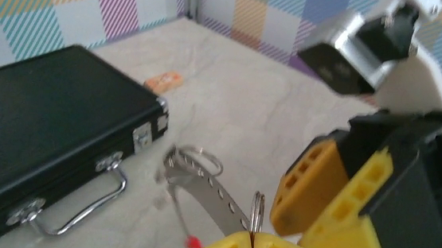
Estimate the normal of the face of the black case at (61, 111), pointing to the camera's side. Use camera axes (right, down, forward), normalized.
x=0.11, y=-0.74, z=-0.66
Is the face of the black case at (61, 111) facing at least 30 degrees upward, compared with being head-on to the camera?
Yes
